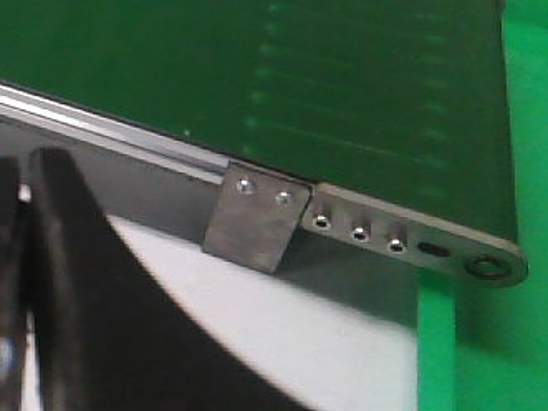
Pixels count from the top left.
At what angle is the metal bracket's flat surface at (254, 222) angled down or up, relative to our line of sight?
55° down
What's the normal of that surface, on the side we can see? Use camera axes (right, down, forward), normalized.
x=-0.16, y=0.80, z=-0.58
